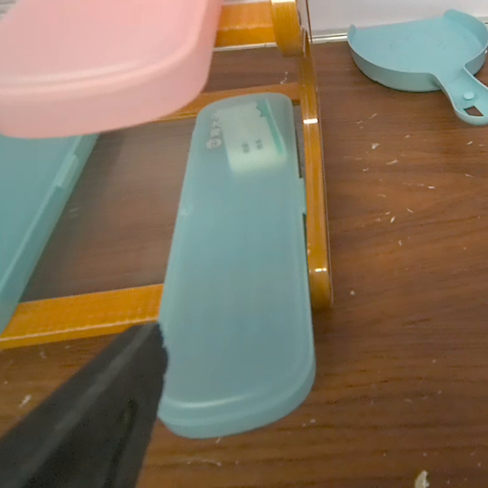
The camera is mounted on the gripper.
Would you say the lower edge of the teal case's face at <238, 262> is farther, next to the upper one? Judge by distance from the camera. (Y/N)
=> N
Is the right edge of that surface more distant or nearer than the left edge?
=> nearer
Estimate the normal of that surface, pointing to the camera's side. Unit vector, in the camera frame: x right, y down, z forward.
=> x=-0.25, y=-0.59, z=-0.77
